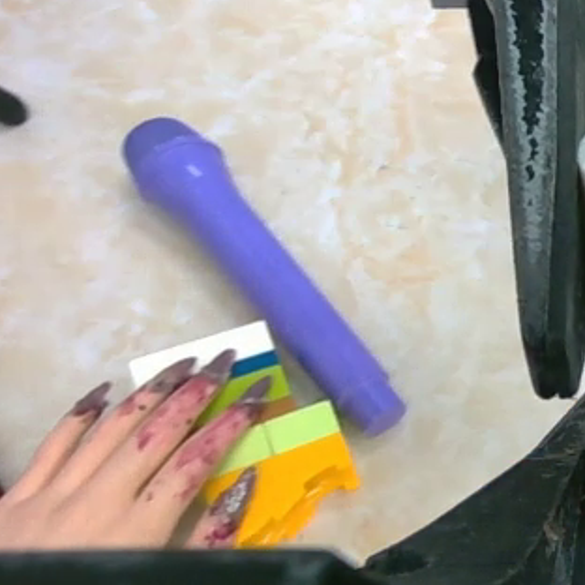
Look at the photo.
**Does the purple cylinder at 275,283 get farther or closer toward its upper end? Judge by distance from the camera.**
Farther.

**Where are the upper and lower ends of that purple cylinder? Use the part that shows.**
138,125 and 395,423

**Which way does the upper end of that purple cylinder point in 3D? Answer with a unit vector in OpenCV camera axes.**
(-0.53, -0.68, 0.51)

